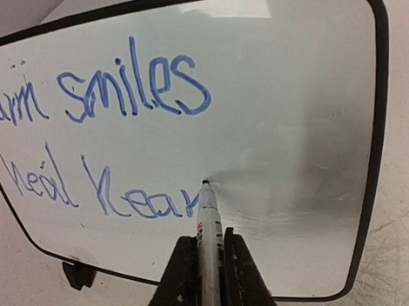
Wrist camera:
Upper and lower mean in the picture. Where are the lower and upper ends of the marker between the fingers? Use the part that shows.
210,305 and 208,180
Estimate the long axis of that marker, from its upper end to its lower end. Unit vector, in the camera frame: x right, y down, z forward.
[-0.01, 0.23, -0.97]
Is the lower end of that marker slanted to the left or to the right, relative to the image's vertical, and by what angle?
1° to the right
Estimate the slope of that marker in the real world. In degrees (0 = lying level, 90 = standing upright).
44°
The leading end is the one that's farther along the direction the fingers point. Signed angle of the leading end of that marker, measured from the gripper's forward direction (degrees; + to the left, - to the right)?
0
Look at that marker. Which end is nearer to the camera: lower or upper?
the lower end
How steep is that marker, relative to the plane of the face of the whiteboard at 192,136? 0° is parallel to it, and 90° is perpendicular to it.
65°
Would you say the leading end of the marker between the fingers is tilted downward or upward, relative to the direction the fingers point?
downward
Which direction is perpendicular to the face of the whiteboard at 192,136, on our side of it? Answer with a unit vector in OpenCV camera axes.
[-0.28, 0.51, -0.81]
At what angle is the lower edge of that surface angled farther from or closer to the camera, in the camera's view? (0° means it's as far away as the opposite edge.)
29° farther from the camera
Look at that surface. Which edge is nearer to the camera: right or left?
the right edge
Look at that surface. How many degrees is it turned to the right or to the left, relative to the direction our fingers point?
16° to the left
